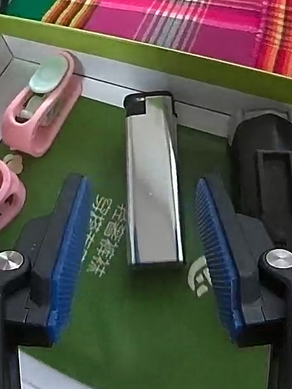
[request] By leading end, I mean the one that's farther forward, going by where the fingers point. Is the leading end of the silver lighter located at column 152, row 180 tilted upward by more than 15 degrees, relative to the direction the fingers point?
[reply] yes
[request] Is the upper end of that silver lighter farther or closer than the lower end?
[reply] farther
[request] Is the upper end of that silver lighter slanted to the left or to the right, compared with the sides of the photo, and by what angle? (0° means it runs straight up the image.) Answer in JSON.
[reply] {"direction": "left", "degrees": 3}
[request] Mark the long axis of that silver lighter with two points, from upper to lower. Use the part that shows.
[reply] column 147, row 91 and column 157, row 268
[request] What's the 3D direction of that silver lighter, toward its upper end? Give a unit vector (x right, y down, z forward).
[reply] (-0.05, -0.94, 0.34)
